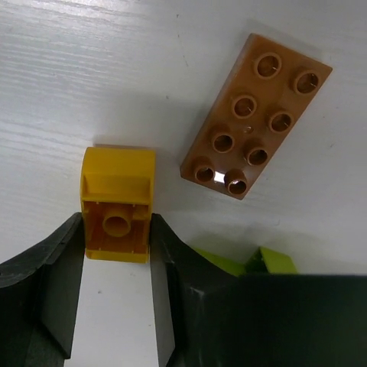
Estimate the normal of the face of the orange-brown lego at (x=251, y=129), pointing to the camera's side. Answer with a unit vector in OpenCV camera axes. [0.00, 0.49, -0.87]
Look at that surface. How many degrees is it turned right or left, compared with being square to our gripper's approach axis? 9° left
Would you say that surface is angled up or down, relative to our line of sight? down
